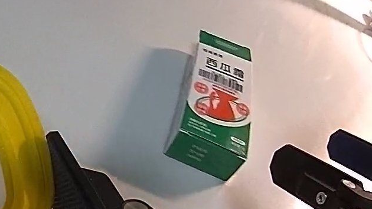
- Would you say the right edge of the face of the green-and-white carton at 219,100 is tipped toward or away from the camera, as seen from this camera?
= Away
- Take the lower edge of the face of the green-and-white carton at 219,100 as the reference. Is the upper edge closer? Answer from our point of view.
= Nope
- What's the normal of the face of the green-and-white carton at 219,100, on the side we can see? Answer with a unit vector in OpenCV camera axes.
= [0.36, -0.68, -0.64]
